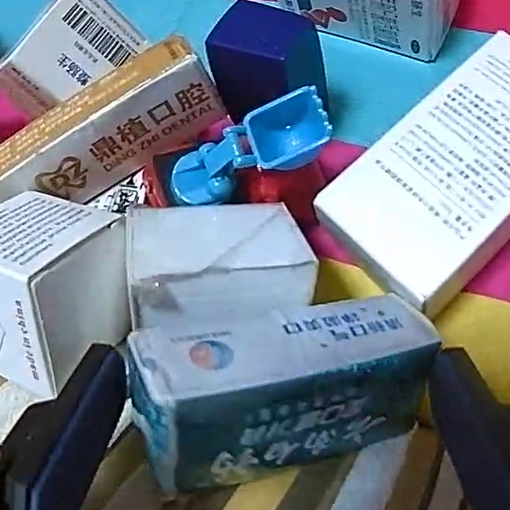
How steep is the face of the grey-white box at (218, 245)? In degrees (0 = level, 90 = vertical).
39 deg

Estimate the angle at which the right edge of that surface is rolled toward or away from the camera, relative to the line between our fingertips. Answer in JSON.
{"direction": "away", "degrees": 3}

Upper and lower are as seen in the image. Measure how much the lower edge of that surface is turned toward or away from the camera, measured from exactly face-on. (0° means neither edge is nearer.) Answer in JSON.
{"direction": "toward", "degrees": 56}

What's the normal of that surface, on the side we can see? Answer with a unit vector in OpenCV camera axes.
(0.03, -0.82, -0.57)

